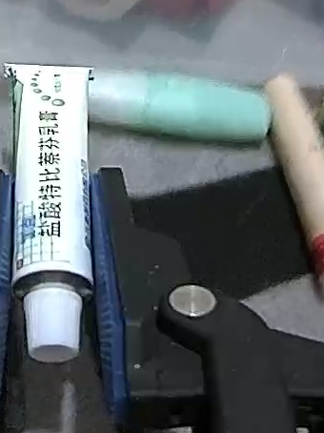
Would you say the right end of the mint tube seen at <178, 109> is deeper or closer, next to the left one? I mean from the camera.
Deeper.

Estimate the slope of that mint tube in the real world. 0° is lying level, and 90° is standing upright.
4 degrees.

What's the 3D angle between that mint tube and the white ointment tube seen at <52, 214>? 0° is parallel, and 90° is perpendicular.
87 degrees.

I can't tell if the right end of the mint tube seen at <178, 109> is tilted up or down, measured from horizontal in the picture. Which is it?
Down.

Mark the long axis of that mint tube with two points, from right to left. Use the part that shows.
<271, 124> and <86, 94>

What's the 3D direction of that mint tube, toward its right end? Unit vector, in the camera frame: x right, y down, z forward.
(0.94, 0.12, 0.31)

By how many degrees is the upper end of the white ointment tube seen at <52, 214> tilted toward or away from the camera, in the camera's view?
37 degrees away.

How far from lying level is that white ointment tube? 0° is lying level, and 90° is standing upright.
0 degrees.

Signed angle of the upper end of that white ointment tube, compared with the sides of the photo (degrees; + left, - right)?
1

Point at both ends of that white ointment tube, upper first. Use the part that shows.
<49, 64> and <54, 363>

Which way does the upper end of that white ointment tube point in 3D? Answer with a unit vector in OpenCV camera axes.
(-0.14, -0.83, 0.54)

